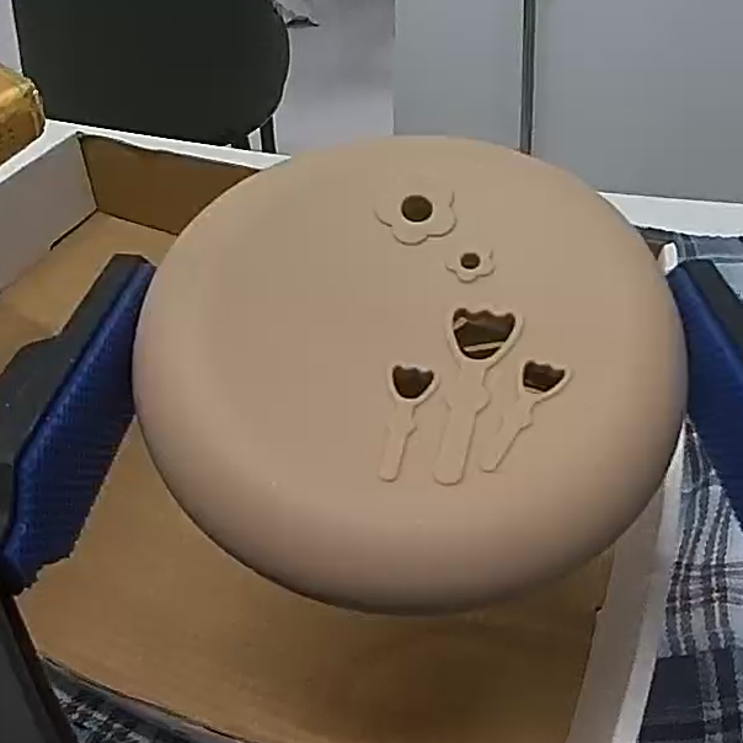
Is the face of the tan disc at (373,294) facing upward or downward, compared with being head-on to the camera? Up
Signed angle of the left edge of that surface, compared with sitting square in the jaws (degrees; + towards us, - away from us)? 1
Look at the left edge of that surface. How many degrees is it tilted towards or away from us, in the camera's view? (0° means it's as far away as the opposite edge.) 1 degree away
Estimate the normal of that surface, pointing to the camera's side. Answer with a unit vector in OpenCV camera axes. x=-0.01, y=-0.50, z=-0.87
